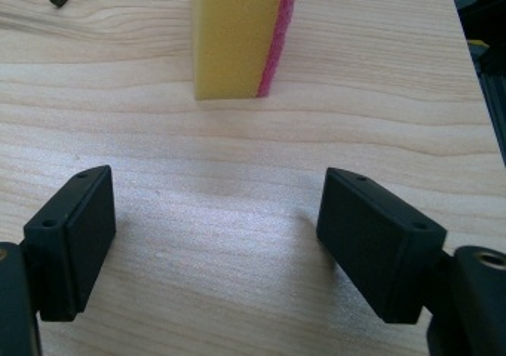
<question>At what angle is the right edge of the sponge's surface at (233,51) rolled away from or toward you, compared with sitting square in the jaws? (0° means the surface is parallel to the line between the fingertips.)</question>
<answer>2° away</answer>
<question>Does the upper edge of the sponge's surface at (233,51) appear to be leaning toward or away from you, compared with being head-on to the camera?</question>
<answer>toward</answer>
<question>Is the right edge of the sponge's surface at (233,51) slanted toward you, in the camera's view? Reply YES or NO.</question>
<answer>NO</answer>
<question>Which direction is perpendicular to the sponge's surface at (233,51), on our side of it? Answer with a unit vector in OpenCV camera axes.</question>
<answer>(0.11, 0.90, -0.42)</answer>
